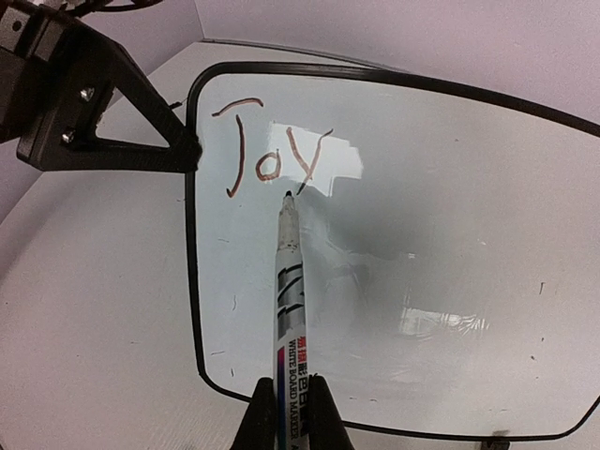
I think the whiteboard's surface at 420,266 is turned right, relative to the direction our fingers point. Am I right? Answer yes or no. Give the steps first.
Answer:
Normal (right, down, forward): [-0.23, 0.31, -0.92]
Fingers: [-0.02, -0.44, 0.90]
Result: no
